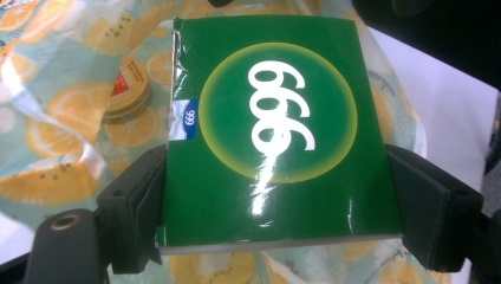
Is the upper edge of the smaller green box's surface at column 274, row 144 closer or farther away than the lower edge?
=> Farther away.
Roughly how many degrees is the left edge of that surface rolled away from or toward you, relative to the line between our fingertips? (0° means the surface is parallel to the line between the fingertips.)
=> Toward by 6°.
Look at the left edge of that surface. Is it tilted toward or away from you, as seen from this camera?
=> Toward.
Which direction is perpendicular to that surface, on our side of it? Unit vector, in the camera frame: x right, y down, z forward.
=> x=0.11, y=-0.30, z=-0.95
